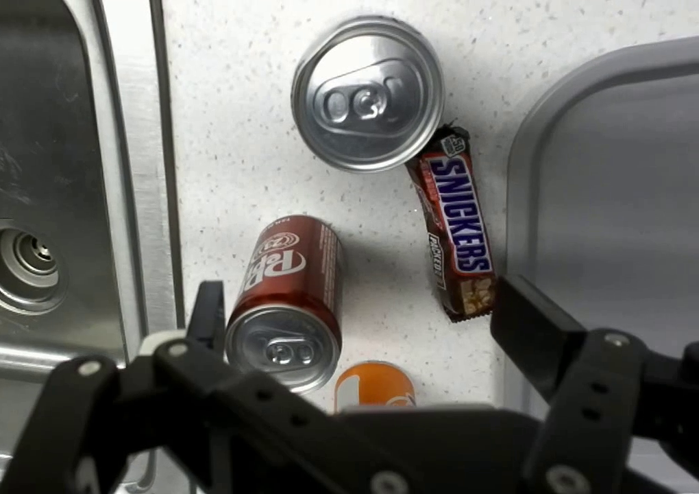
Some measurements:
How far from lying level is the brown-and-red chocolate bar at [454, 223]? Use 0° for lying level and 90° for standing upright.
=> 3°
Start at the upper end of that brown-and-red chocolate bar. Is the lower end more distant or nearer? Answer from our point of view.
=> more distant
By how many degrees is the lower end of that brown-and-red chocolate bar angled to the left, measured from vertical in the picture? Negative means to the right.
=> -11
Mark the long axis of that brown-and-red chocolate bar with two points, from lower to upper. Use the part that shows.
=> [473, 319] and [435, 127]
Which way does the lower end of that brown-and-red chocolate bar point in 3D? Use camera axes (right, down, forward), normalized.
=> (0.25, 0.84, 0.48)
